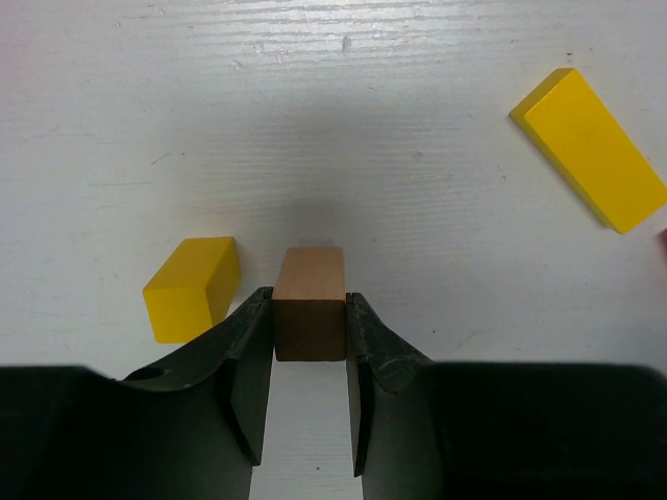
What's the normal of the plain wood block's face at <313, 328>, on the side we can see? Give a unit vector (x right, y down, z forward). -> x=-0.02, y=0.36, z=-0.93
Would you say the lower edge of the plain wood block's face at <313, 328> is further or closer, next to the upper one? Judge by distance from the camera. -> further
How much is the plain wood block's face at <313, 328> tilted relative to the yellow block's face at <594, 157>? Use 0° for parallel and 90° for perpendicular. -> 3°
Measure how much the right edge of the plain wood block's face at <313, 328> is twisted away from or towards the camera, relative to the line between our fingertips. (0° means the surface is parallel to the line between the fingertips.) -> towards the camera by 2°
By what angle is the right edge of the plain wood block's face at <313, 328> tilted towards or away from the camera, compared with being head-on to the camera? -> towards the camera by 5°
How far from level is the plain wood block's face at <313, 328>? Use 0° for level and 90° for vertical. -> 2°
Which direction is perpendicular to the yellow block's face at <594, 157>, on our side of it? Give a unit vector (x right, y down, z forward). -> x=-0.01, y=0.41, z=-0.91
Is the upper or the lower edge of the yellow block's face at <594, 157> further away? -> the lower edge
